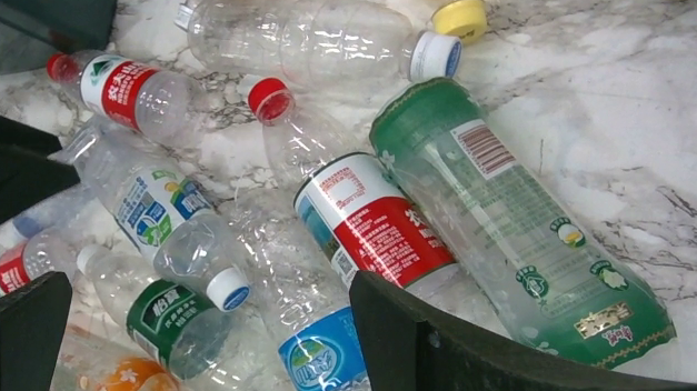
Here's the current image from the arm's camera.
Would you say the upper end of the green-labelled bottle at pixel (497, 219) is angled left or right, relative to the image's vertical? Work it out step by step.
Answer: Ends: upper (399, 95); lower (614, 368)
Result: left
